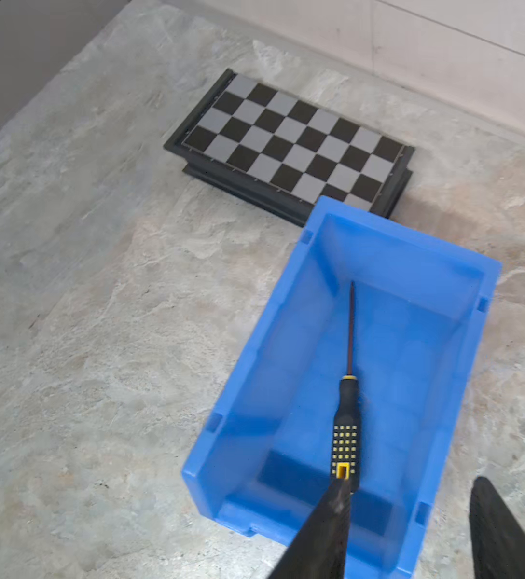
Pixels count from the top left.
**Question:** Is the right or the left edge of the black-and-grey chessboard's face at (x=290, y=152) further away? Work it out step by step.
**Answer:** Normal (right, down, forward): [-0.35, -0.38, -0.86]
Result: Left

